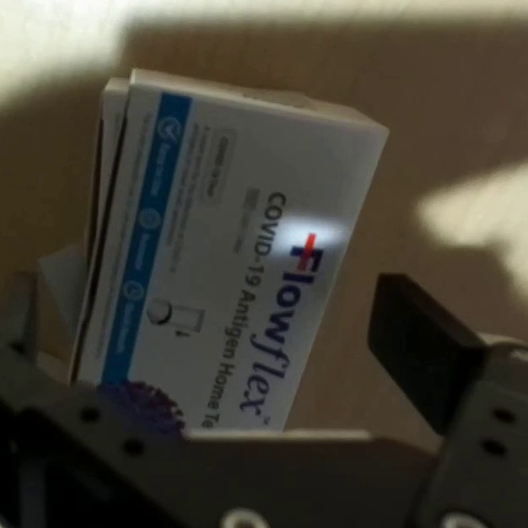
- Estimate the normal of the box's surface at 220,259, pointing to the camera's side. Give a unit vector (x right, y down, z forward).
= (0.15, 0.35, -0.92)
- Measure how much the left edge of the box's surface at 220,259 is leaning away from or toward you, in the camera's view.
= 6° toward me.
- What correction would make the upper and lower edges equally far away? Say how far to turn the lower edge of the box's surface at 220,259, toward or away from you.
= Turn it 20° toward me.
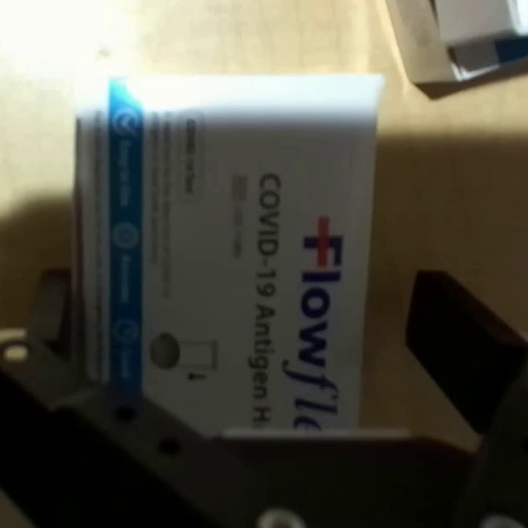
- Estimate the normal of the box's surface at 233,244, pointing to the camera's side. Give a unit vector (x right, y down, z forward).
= (0.20, 0.22, -0.96)
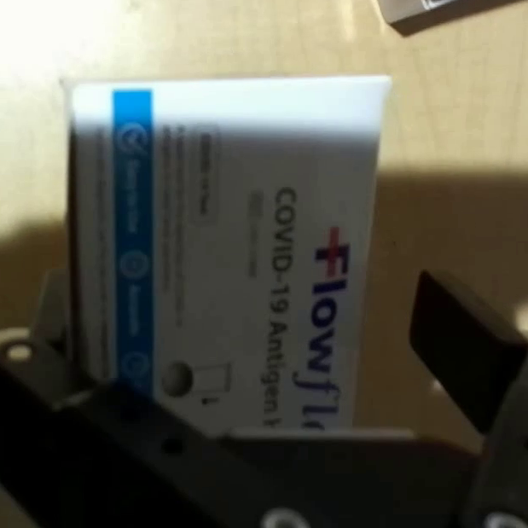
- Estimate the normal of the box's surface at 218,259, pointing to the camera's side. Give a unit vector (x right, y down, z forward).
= (0.30, 0.38, -0.88)
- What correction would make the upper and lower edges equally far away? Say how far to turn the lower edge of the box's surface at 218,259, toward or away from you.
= Turn it 22° toward me.
